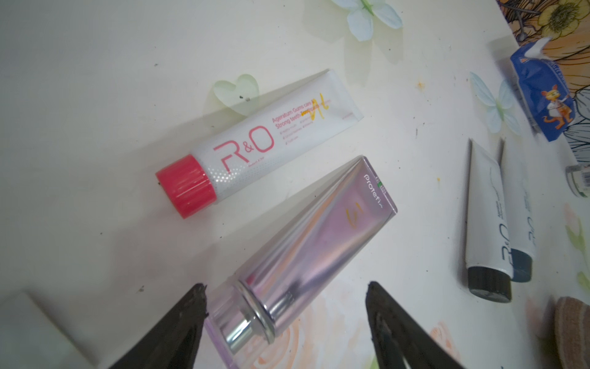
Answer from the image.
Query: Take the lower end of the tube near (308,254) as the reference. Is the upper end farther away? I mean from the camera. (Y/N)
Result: Y
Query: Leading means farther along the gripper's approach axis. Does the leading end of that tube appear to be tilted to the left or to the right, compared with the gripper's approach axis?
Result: To the right
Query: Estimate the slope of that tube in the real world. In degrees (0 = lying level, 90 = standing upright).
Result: 2 degrees
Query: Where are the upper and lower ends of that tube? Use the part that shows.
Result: (385,175) and (216,348)
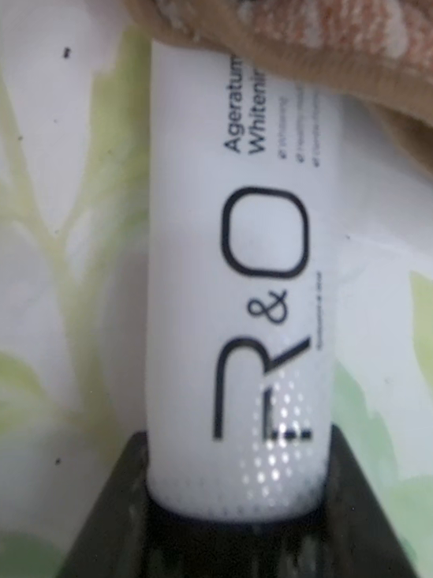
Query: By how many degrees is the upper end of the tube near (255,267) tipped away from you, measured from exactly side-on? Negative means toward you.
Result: 6
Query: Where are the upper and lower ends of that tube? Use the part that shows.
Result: (256,45) and (254,524)
